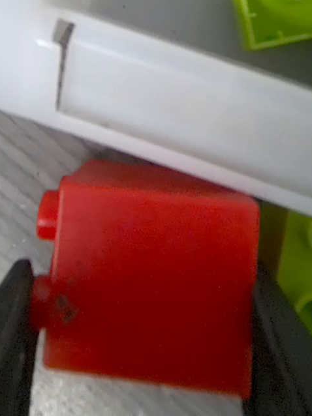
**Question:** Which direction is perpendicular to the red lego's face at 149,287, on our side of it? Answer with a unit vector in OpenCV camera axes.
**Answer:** x=0.03, y=0.21, z=-0.98

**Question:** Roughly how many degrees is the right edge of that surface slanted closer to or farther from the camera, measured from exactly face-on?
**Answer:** farther by 1°

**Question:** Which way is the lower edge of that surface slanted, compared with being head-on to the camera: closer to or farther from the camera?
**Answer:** farther

